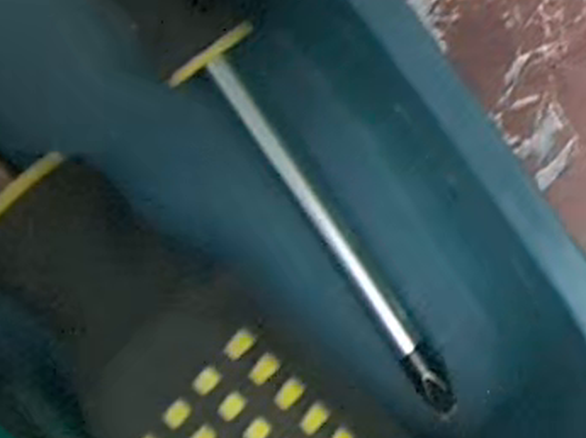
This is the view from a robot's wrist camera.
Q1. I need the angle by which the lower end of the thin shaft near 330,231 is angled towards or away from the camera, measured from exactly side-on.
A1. Away from the camera by 6°

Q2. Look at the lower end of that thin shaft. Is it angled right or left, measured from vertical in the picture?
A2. Right

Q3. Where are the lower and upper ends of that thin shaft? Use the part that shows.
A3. 450,408 and 213,59

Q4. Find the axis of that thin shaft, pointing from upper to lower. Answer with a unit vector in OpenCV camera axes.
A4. x=0.60, y=0.79, z=0.08

